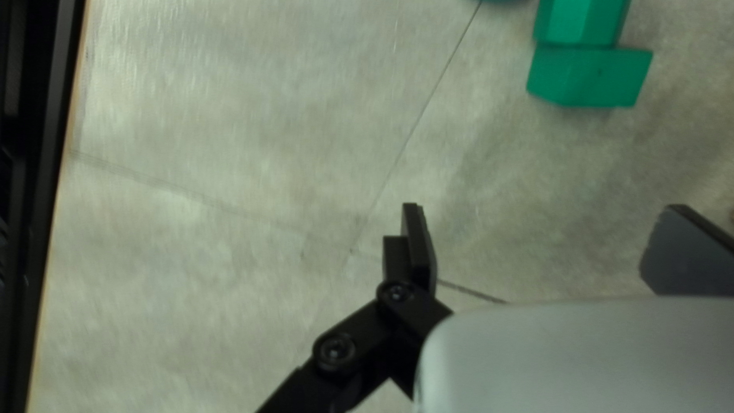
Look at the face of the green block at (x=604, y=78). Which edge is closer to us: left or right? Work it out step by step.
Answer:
Normal (right, down, forward): x=0.09, y=0.47, z=-0.88
Result: left
